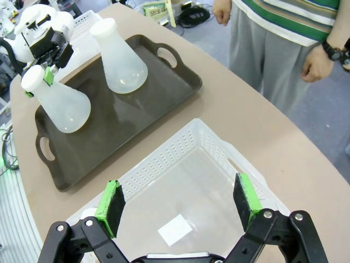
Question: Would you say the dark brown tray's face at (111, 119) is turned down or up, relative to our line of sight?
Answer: up

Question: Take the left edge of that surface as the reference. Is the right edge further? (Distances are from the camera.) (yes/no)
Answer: no

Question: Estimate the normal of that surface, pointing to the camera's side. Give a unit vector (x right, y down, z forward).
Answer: (-0.15, -0.42, -0.89)

